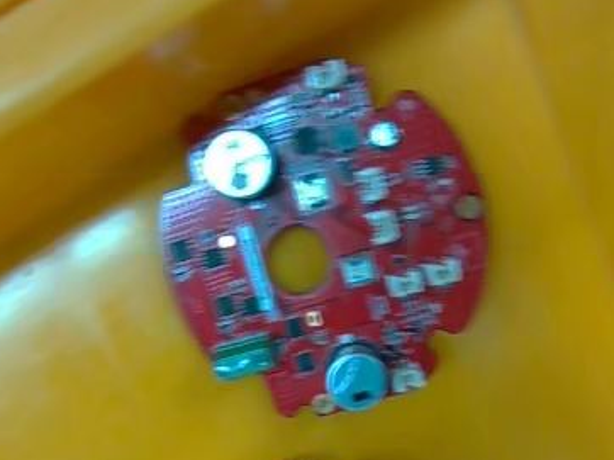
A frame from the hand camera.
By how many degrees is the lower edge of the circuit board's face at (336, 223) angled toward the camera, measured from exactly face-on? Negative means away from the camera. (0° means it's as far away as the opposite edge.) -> -1
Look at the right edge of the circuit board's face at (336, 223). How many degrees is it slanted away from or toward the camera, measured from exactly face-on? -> 0 degrees.
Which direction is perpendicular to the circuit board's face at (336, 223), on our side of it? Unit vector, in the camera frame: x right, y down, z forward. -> (-0.04, 0.03, -1.00)
